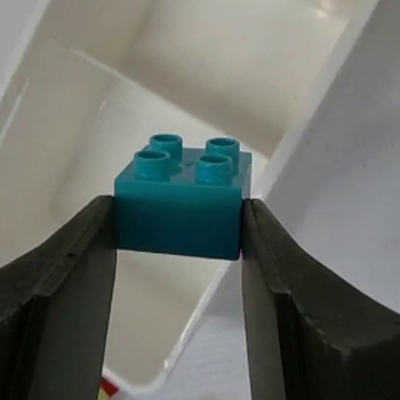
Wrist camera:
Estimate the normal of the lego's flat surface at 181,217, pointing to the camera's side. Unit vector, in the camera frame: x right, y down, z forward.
[-0.08, 0.32, -0.94]
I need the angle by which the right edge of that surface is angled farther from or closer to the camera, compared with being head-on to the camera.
6° closer to the camera
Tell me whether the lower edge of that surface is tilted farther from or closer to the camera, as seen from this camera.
farther from the camera
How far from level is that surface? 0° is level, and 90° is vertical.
19°
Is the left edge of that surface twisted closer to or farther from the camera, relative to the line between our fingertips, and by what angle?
4° farther from the camera
